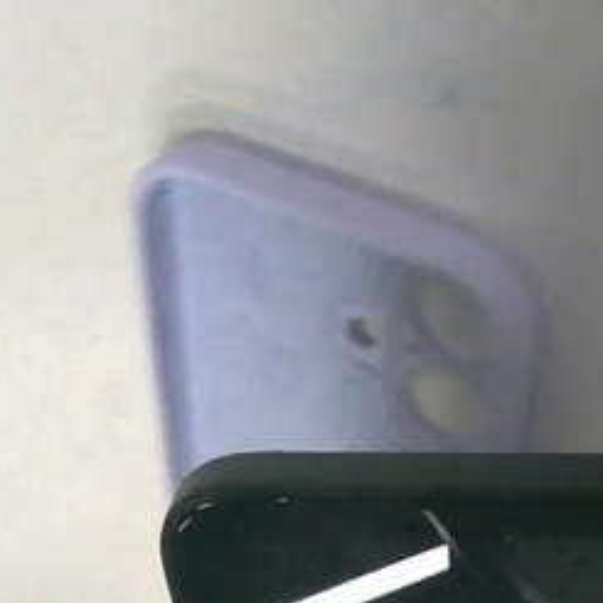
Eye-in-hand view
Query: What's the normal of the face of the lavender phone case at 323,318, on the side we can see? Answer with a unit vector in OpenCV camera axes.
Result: x=-0.57, y=0.42, z=-0.71
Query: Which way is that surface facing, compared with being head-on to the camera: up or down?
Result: down
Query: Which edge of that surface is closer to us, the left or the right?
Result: right
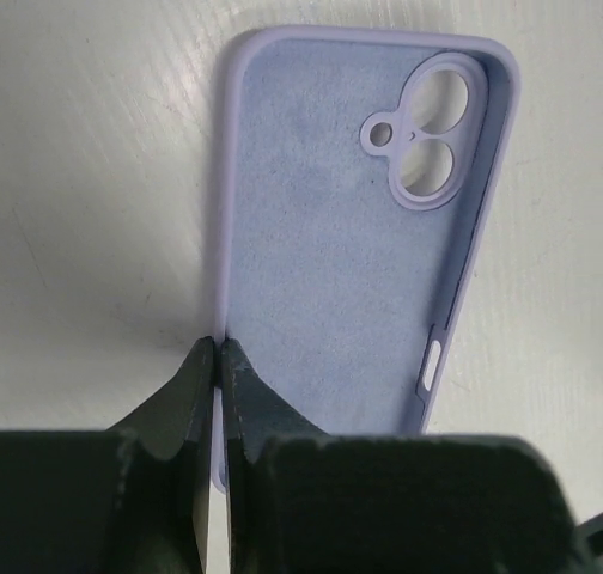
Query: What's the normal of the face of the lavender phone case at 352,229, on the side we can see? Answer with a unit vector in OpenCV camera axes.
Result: x=0.34, y=0.41, z=-0.84
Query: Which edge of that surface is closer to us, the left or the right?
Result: left
